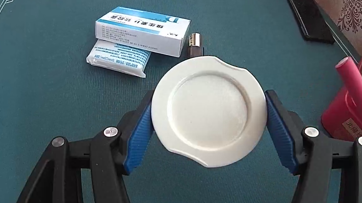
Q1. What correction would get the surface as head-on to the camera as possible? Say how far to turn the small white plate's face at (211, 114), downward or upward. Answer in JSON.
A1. {"turn": "down", "degrees": 8}

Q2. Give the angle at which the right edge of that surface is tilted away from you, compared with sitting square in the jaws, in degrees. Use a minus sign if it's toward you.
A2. 2

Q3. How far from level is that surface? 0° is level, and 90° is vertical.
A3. 14°

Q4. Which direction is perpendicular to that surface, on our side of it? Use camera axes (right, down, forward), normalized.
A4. x=-0.08, y=-0.20, z=-0.98

